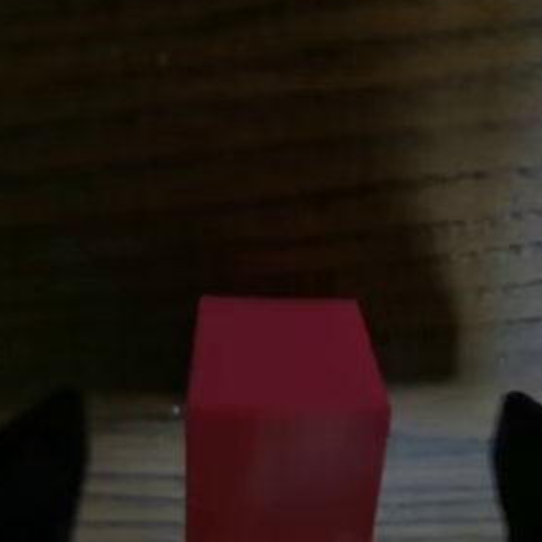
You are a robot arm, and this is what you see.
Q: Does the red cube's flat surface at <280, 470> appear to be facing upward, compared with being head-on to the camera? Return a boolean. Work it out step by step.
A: Normal (right, down, forward): (0.03, 0.36, -0.93)
Result: false
